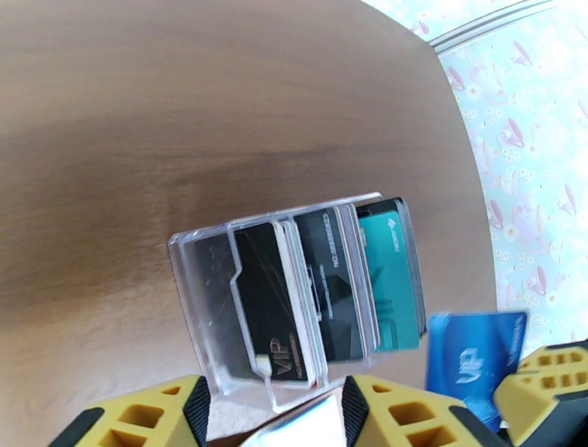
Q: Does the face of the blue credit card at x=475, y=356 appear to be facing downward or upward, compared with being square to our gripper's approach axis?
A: up
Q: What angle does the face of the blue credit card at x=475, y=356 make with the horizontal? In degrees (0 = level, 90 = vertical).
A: 57°
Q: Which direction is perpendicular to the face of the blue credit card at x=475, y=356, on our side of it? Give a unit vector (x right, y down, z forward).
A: x=-0.33, y=0.00, z=-0.94
